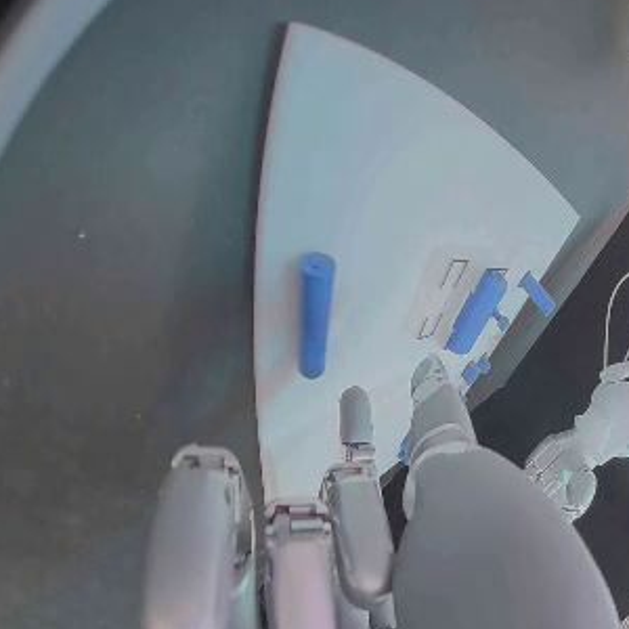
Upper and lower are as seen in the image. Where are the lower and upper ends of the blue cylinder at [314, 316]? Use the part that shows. [312, 378] and [319, 253]
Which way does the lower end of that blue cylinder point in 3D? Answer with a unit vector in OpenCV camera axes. (-0.05, 0.80, 0.60)
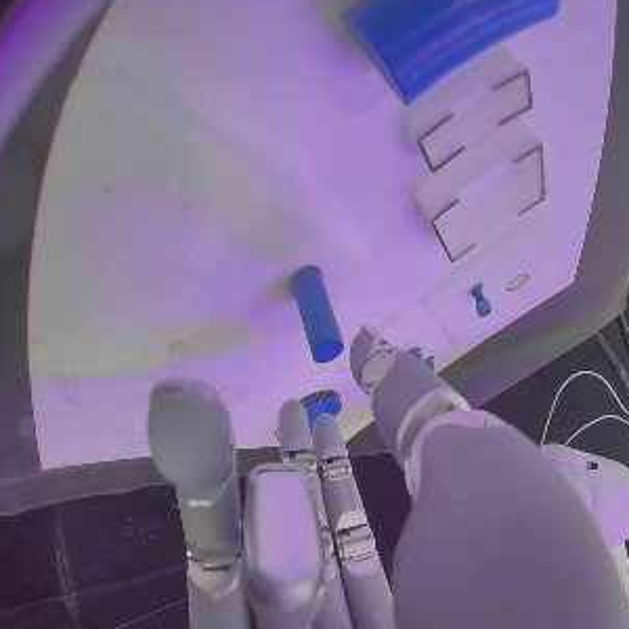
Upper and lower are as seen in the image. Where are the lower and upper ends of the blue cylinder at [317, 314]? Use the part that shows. [332, 359] and [302, 268]
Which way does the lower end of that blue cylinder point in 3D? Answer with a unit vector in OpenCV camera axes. (0.29, 0.71, -0.64)
